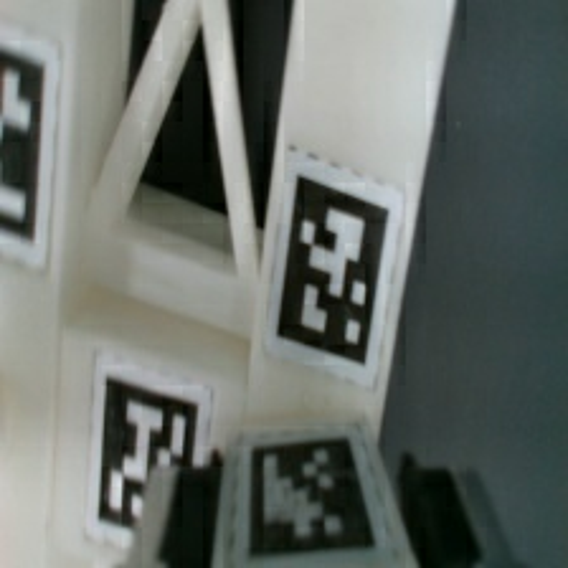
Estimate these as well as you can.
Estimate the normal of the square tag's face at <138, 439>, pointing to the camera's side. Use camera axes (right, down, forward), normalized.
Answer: [0.03, 0.26, -0.96]
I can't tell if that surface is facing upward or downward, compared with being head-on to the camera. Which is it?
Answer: Downward
